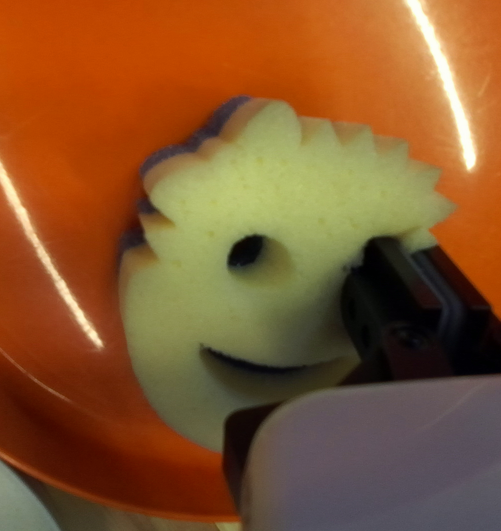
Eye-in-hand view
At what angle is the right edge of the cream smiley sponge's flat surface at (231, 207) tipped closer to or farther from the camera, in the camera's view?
farther by 6 degrees
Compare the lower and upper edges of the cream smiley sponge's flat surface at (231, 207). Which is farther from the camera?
lower
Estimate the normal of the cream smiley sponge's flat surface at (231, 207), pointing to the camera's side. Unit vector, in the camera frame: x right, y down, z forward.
(0.13, 0.40, -0.91)
